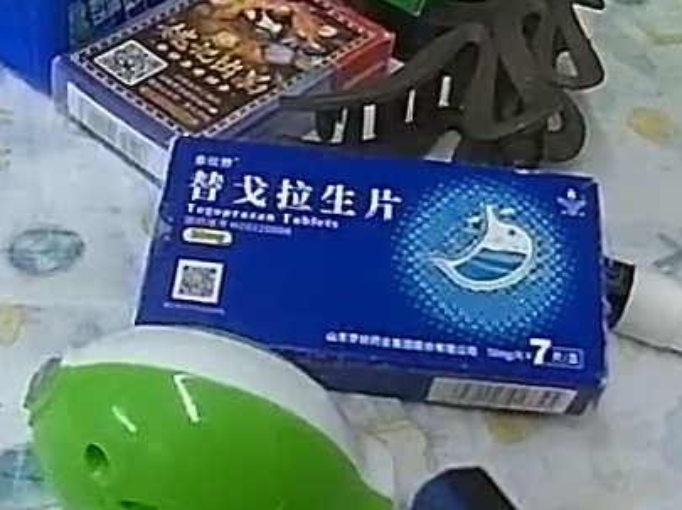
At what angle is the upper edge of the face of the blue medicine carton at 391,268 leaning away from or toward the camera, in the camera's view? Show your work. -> Normal (right, down, forward): (0.08, -0.51, -0.86)
Result: 30 deg away.
